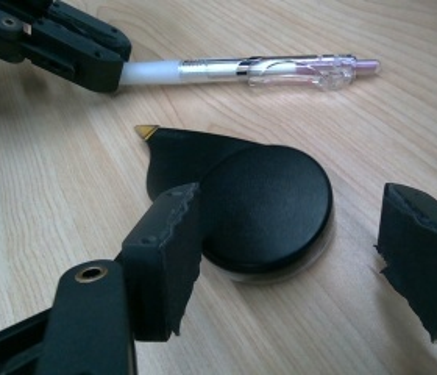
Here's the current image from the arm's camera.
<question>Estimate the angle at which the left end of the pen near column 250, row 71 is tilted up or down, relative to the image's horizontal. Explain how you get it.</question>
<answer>Ends: left column 119, row 73; right column 379, row 69
Result: Down by 1°.</answer>
